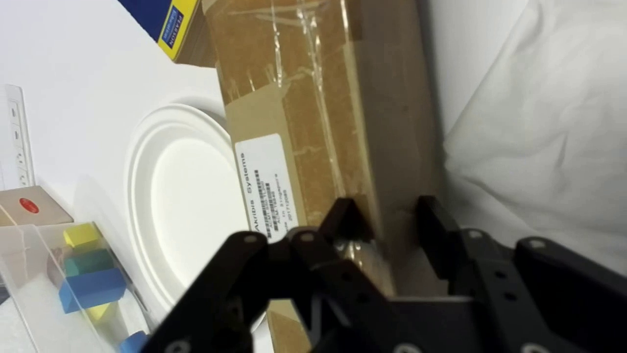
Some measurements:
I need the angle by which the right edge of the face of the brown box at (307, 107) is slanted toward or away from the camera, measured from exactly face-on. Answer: toward by 44°
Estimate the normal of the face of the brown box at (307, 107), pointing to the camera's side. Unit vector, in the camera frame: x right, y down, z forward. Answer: x=-0.69, y=0.22, z=-0.69
